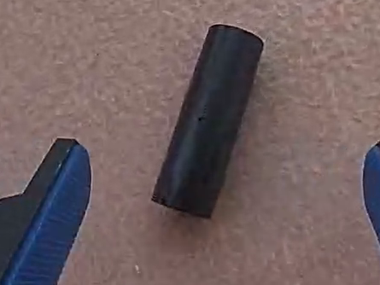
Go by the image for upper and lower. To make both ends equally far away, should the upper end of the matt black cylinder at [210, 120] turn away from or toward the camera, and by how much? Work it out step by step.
Ends: upper [239, 28]; lower [181, 211]
Axis, lower to upper (right, down, forward): x=0.31, y=-0.95, z=0.07
Result: turn it toward the camera by 7 deg

